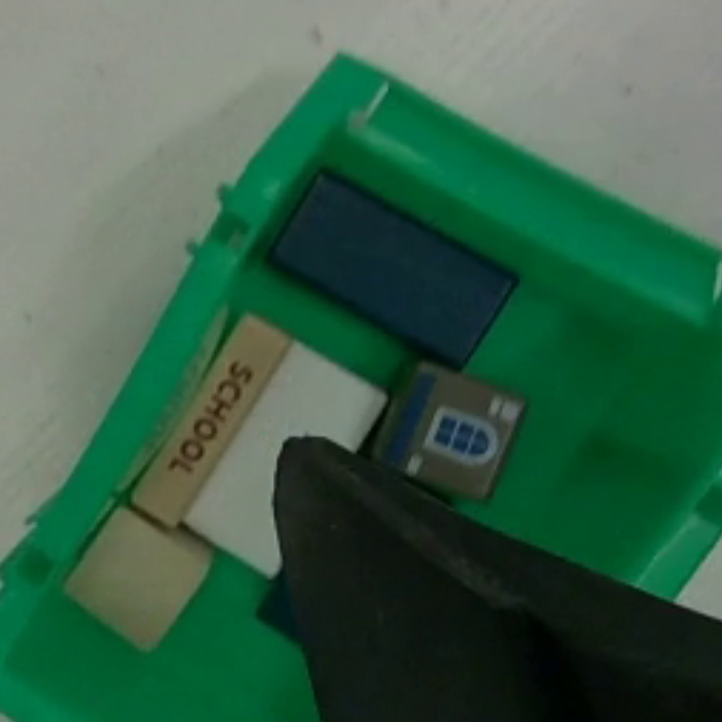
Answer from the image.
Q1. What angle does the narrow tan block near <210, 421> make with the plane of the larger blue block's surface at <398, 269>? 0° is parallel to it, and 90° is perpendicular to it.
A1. 6 degrees.

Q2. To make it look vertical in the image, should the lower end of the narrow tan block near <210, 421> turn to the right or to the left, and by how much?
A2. Turn it right by 31 degrees.

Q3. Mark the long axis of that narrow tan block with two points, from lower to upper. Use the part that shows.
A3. <151, 518> and <269, 324>

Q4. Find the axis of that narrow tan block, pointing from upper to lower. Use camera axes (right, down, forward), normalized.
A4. x=-0.51, y=0.86, z=-0.04

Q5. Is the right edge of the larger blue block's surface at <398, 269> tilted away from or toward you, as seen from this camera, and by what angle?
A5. Away by 5 degrees.

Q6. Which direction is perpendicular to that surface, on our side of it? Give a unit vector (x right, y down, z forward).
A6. x=0.06, y=0.12, z=-0.99

